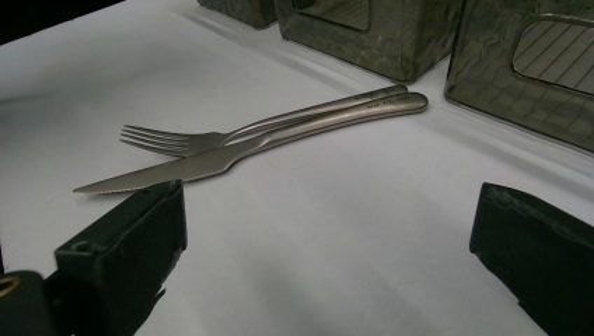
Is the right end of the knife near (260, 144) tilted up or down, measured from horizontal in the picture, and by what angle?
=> 17 deg up.
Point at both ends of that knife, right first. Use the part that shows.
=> (425, 93) and (78, 201)
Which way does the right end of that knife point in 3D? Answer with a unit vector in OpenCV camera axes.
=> x=0.95, y=-0.30, z=0.07
